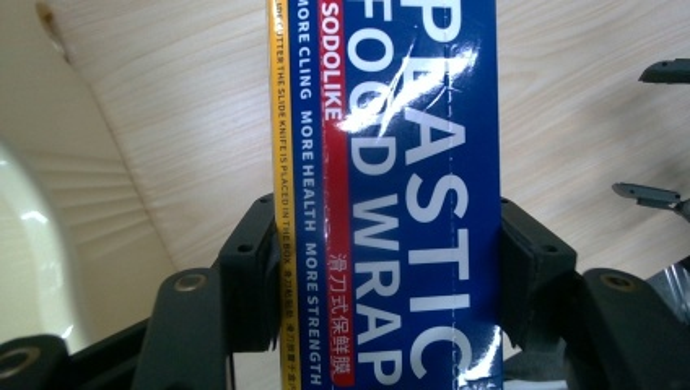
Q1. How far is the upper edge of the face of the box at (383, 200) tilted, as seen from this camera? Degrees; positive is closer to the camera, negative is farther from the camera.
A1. 1

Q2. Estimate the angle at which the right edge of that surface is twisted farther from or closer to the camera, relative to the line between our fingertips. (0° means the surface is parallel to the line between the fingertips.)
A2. farther from the camera by 3 deg

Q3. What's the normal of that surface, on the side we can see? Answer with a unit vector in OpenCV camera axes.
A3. [0.06, 0.00, -1.00]

